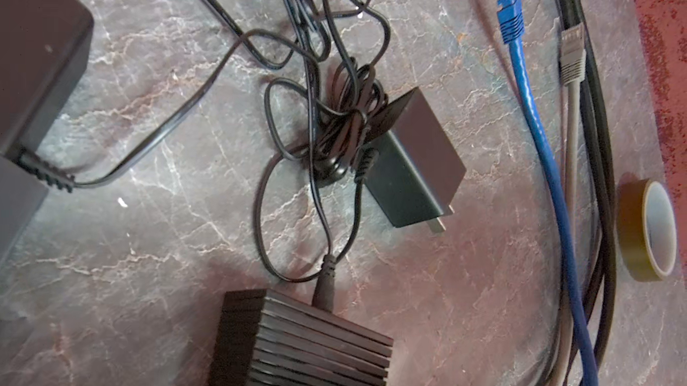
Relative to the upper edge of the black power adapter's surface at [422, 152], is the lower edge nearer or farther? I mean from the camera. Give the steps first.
Normal (right, down, forward): [0.72, -0.27, -0.64]
Result: Nearer.
